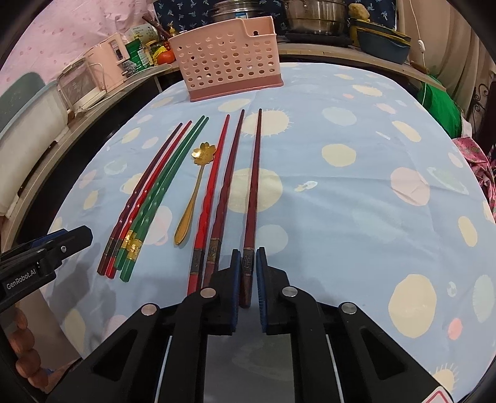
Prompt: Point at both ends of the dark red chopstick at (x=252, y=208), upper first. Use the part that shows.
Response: (x=260, y=108) and (x=243, y=307)

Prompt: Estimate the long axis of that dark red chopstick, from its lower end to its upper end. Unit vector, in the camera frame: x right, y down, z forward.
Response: x=0.08, y=-0.79, z=0.60

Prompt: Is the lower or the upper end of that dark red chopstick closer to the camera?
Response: lower

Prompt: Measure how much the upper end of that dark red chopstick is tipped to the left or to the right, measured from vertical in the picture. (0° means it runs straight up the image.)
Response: 5° right

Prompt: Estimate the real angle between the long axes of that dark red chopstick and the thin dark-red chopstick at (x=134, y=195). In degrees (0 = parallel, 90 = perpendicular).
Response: 4°

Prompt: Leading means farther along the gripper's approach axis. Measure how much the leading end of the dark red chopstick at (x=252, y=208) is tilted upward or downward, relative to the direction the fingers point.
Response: 40° up

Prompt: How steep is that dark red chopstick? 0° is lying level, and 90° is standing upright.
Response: 1°

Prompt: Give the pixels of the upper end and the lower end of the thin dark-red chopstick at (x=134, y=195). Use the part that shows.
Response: (x=181, y=123) and (x=100, y=274)

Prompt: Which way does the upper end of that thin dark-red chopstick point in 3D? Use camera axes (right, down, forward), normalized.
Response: x=0.15, y=-0.80, z=0.58

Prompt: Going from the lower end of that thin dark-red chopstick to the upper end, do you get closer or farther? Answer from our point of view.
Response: farther

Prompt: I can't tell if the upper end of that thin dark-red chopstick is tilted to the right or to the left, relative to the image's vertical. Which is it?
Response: right

